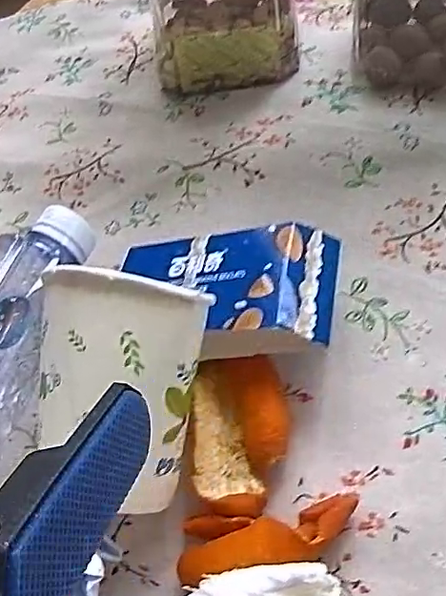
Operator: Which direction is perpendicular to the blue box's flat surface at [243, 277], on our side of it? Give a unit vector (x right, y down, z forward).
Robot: (-0.43, -0.59, -0.68)
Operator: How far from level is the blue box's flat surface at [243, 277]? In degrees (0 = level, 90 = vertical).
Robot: 16 degrees.
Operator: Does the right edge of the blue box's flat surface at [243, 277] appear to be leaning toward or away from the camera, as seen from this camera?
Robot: Toward.
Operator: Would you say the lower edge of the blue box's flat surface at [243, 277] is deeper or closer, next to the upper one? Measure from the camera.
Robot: Closer.
